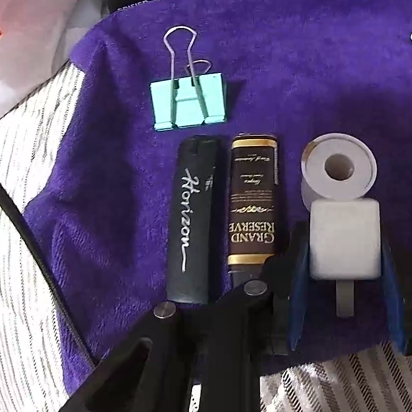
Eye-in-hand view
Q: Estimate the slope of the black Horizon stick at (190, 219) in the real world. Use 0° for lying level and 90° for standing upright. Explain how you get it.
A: Ends: upper (203, 134); lower (185, 303)
Axis, lower to upper (right, down, forward): (0.12, -0.95, 0.30)
Up: (-0.26, -0.30, -0.92)
Result: 1°
